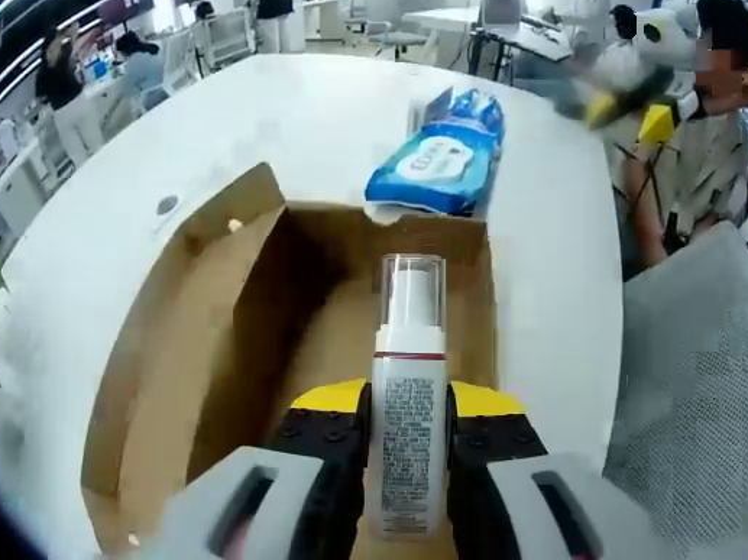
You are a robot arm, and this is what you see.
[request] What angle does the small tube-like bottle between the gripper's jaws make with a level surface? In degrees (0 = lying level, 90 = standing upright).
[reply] 13°
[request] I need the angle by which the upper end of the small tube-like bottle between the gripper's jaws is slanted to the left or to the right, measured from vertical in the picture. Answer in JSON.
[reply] {"direction": "right", "degrees": 2}
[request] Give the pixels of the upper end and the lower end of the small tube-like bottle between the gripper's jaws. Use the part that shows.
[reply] (413, 256) and (403, 538)
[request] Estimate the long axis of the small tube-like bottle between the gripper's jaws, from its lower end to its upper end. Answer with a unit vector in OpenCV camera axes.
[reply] x=0.08, y=-0.93, z=0.35
